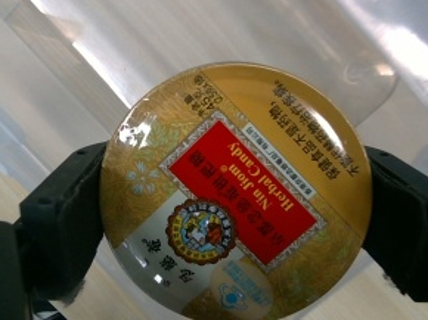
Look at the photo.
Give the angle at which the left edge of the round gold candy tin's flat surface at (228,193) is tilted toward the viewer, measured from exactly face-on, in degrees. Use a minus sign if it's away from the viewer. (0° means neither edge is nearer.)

3

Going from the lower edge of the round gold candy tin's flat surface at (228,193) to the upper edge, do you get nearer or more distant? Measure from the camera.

nearer

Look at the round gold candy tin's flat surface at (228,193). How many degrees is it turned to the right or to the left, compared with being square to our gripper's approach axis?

to the left by 2 deg

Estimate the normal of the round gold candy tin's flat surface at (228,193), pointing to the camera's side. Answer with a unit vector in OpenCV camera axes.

[0.01, 0.16, -0.99]

